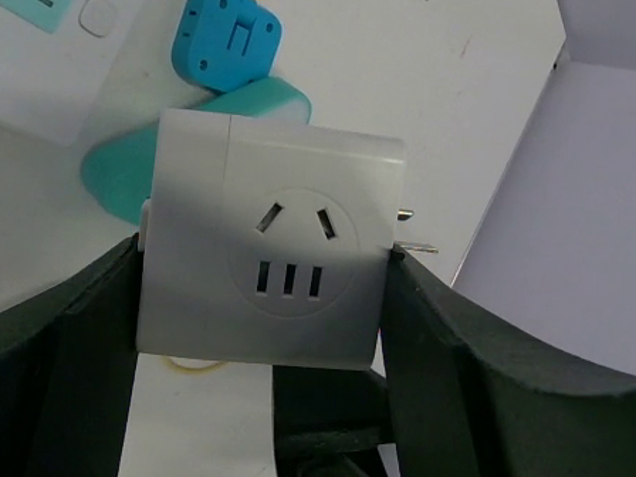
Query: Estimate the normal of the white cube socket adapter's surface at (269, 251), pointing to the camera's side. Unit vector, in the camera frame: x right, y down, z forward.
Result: (0.17, 0.24, -0.96)
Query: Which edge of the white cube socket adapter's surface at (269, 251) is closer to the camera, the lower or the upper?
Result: Upper
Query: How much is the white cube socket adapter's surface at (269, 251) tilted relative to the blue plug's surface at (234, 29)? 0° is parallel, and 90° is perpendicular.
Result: 39°
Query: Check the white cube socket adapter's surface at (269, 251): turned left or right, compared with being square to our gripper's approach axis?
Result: Right
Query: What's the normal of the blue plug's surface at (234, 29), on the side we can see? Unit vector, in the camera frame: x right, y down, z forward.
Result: (0.73, 0.34, -0.59)
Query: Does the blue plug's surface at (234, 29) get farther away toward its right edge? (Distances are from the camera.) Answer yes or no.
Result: Yes
